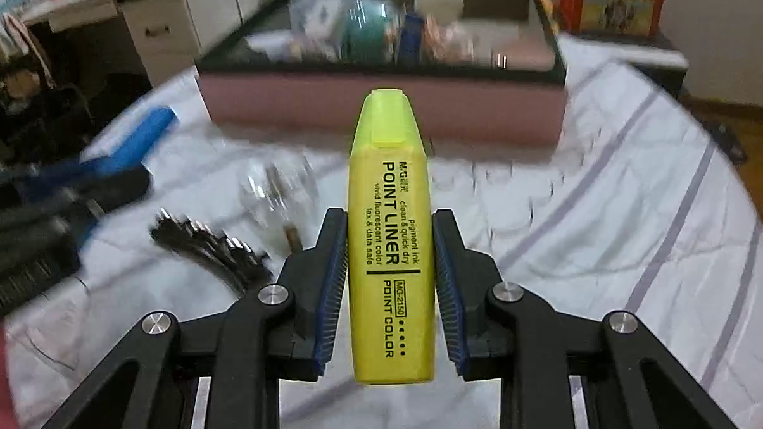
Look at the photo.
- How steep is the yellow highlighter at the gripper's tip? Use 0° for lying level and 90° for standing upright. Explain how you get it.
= Ends: upper <386, 89>; lower <395, 384>
Axis, lower to upper (right, down, forward): [-0.02, -0.90, 0.43]
Up: [-0.09, -0.64, -0.77]
Result: 14 degrees
